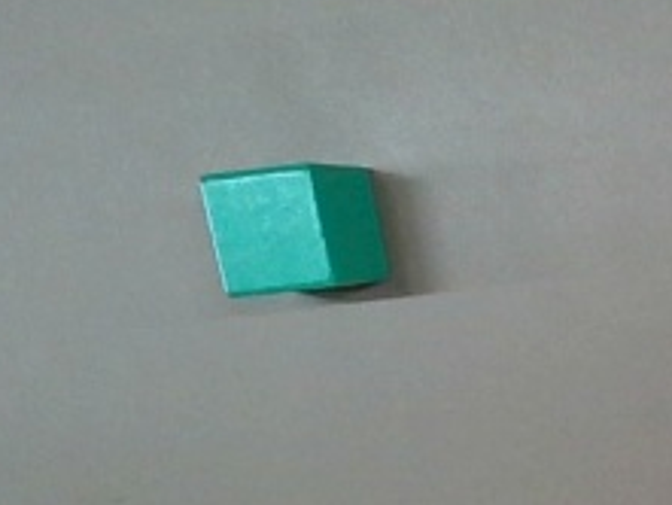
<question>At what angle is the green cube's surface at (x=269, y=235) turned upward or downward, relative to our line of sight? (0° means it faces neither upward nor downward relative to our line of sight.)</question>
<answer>Downward by 2°.</answer>
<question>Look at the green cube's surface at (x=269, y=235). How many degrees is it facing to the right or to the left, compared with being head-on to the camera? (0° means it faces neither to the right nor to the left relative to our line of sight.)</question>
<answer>To the left by 31°.</answer>
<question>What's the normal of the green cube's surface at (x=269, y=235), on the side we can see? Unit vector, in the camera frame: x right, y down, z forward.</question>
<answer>x=-0.47, y=0.04, z=-0.88</answer>
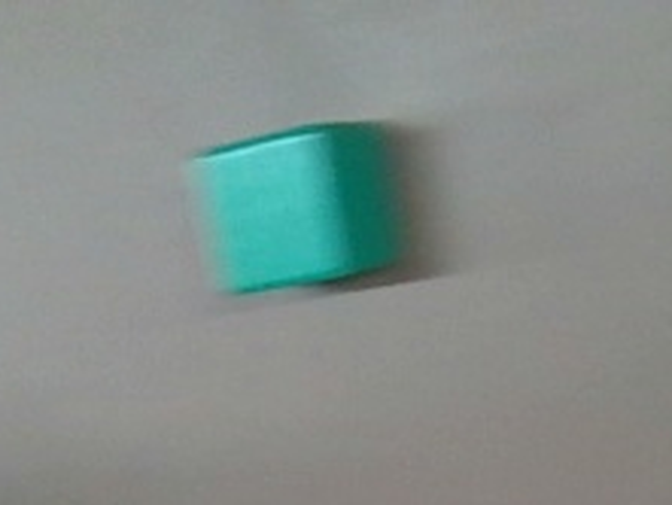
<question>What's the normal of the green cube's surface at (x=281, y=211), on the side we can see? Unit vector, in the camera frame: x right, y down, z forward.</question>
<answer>x=-0.44, y=0.09, z=-0.89</answer>
